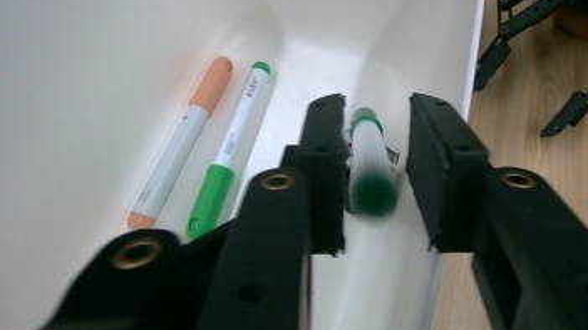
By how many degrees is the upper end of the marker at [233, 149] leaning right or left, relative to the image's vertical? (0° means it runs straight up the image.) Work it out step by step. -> Ends: upper [268, 64]; lower [196, 239]
Result: 22° right
